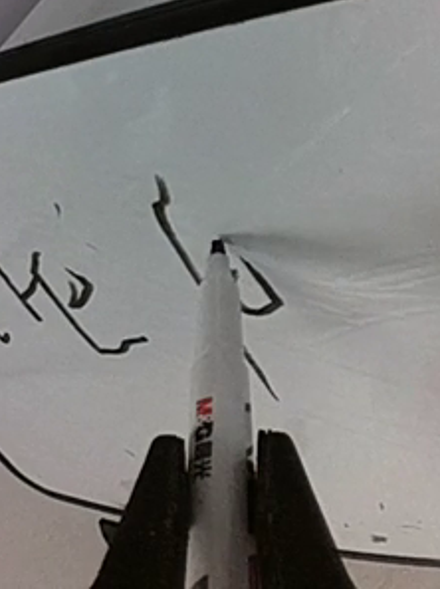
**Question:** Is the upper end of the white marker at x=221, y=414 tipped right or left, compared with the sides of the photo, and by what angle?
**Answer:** 1° left.

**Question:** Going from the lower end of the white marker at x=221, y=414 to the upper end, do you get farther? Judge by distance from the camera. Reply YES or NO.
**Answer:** YES

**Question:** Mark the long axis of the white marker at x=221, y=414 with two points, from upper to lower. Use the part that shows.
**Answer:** x=218, y=240 and x=224, y=588

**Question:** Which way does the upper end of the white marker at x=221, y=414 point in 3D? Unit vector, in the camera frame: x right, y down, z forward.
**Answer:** x=-0.01, y=-0.56, z=0.83

